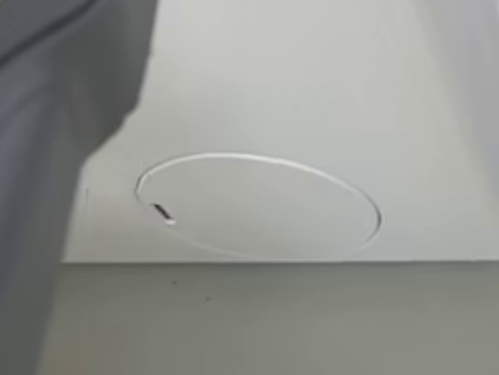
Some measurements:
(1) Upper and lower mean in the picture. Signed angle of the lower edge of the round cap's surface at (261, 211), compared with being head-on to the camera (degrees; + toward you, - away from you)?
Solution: -66
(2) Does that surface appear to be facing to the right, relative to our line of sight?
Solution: no
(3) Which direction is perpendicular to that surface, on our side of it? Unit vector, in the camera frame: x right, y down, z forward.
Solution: x=-0.17, y=0.89, z=-0.42
